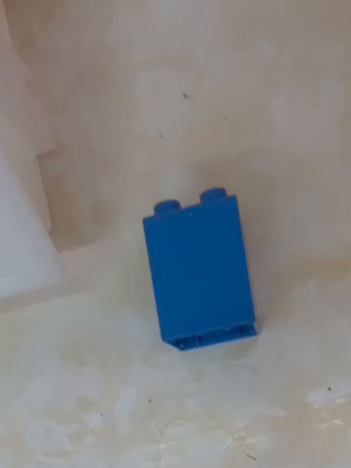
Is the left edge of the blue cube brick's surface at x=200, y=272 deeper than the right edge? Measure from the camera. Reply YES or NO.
YES

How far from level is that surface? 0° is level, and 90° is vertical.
0°

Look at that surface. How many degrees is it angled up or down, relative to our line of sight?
13° up

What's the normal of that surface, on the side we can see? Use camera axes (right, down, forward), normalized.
x=-0.19, y=-0.27, z=-0.94

